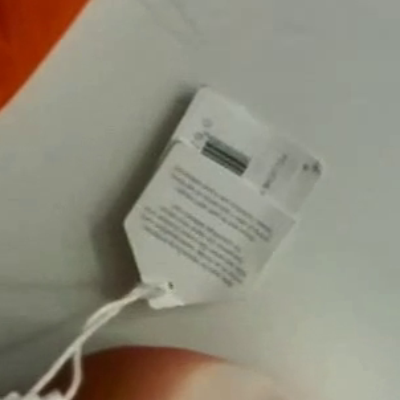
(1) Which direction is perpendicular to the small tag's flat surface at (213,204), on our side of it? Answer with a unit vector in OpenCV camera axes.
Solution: [-0.22, 0.28, -0.93]
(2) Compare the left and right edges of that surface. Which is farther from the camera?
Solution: left
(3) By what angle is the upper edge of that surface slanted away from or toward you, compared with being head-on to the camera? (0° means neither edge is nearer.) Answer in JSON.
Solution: {"direction": "toward", "degrees": 17}
